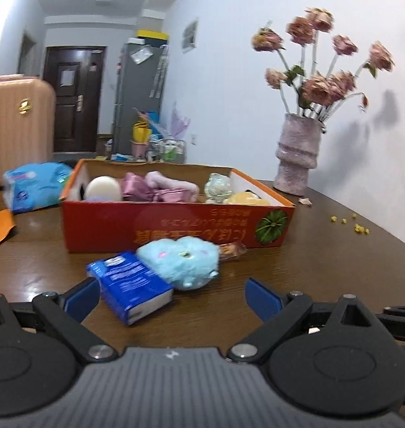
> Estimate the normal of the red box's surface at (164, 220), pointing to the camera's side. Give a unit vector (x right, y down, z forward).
[0.33, 0.46, -0.82]
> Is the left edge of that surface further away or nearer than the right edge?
nearer
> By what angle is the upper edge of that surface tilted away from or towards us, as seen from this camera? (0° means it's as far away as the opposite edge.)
towards us by 30°
